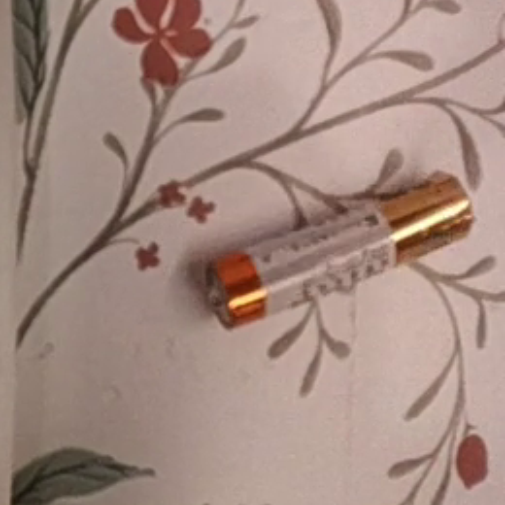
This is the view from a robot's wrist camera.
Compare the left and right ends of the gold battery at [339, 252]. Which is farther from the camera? The right end.
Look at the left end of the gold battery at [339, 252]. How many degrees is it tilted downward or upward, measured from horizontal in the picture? Downward by 21°.
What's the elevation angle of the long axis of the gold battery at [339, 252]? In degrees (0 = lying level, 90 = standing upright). 3°.
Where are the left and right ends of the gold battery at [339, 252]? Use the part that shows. [209, 300] and [468, 198]
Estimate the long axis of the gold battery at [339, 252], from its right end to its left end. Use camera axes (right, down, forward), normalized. (-0.90, 0.30, -0.30)
